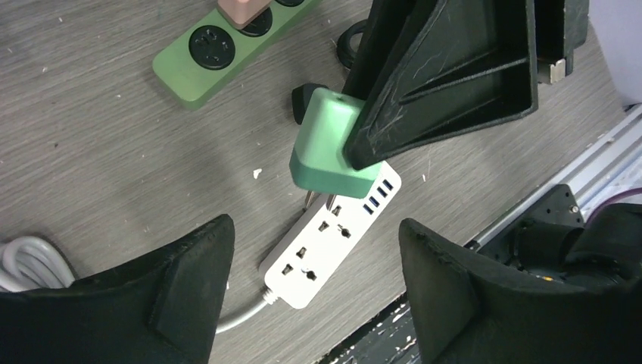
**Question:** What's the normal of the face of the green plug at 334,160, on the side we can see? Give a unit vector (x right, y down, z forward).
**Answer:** (0.18, 0.49, -0.85)

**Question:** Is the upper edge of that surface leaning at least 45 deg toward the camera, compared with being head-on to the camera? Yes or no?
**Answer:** No

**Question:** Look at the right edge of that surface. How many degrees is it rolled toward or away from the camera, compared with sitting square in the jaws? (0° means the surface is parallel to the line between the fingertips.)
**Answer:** Away by 10 deg

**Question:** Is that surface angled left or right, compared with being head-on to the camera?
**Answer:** Right

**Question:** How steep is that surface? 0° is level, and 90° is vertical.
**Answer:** 31 deg

